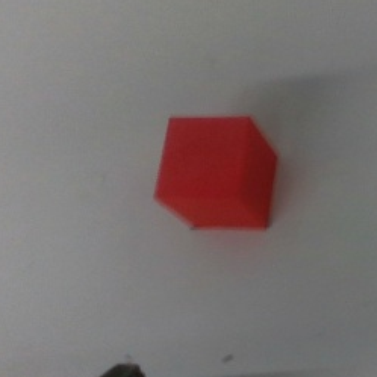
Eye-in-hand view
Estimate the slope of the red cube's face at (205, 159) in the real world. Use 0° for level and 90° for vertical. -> 7°
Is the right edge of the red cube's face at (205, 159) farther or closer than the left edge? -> closer
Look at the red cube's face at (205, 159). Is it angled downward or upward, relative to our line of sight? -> up
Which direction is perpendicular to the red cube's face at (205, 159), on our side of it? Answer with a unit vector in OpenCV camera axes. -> [-0.36, -0.26, -0.89]
